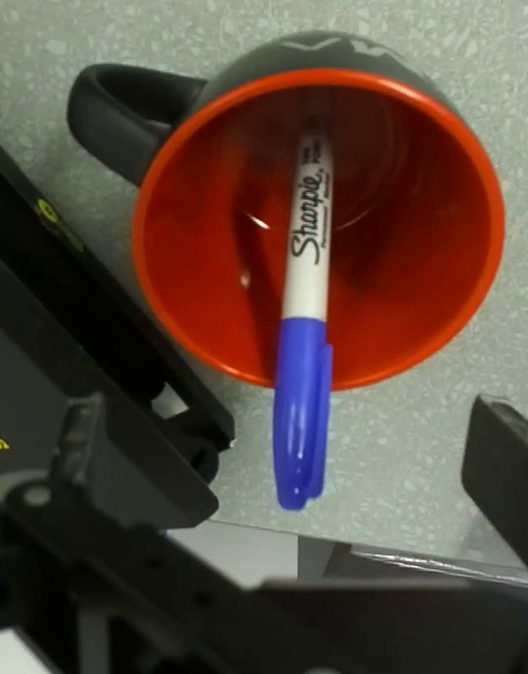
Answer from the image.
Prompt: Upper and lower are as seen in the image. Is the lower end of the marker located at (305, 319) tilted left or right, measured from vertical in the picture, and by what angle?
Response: left by 3 degrees

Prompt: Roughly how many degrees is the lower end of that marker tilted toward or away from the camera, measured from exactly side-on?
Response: toward by 16 degrees

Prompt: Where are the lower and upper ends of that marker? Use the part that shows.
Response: (294, 510) and (315, 125)

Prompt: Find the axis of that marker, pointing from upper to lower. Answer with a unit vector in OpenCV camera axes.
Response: (-0.06, 0.97, -0.23)

